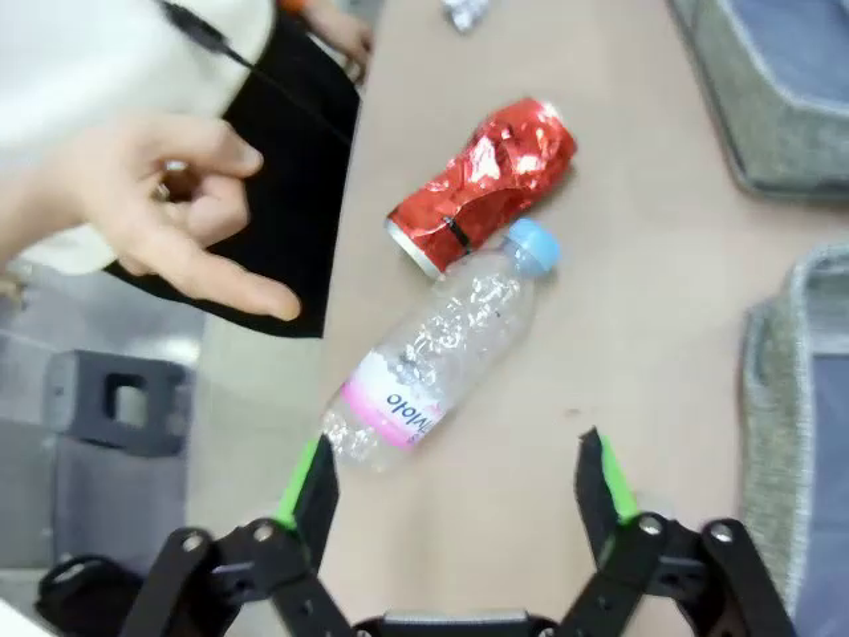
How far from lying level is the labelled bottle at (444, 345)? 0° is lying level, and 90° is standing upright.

8 deg

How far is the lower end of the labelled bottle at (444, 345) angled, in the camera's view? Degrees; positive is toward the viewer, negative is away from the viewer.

7

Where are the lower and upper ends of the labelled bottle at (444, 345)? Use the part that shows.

(342, 461) and (545, 228)

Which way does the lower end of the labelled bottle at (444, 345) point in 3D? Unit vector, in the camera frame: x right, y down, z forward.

[-0.66, 0.74, -0.13]

